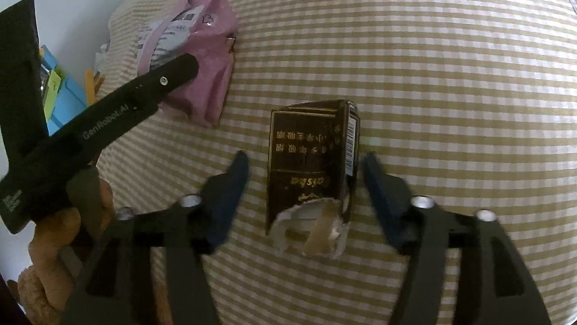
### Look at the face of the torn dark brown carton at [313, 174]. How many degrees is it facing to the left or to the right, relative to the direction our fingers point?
17° to the left

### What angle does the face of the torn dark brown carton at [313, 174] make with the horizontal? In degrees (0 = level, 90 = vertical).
10°

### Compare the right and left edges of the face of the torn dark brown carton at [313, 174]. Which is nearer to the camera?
the right edge

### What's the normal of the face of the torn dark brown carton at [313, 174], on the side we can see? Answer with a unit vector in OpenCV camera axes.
[-0.31, -0.04, -0.95]

